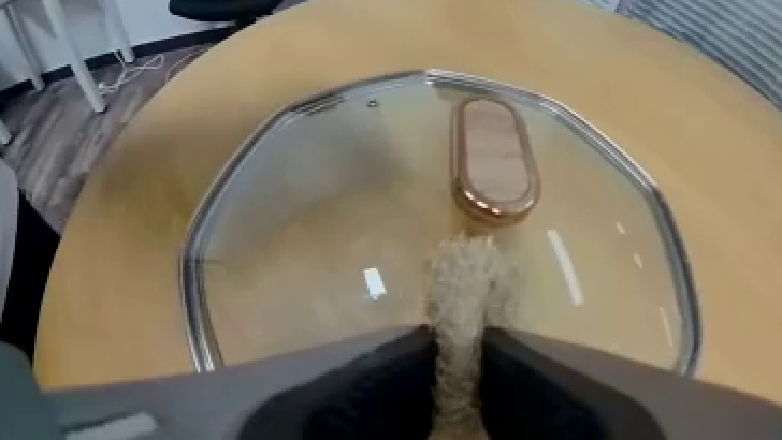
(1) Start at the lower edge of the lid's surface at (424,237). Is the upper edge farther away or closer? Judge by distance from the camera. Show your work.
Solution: Normal (right, down, forward): x=0.01, y=-0.54, z=-0.84
Result: Farther away.
